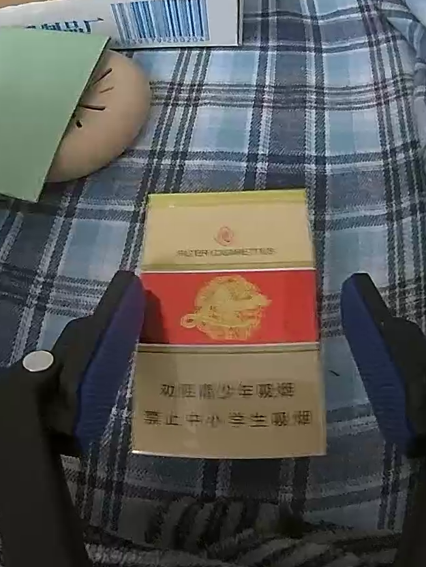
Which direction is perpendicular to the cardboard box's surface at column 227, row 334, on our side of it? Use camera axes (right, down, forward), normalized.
[-0.10, -0.32, -0.94]
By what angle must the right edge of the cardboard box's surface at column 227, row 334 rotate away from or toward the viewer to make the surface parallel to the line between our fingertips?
turn it 3 degrees away from the viewer
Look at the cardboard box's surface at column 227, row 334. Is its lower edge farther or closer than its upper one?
closer
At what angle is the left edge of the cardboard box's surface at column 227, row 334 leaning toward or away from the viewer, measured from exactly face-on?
4 degrees away
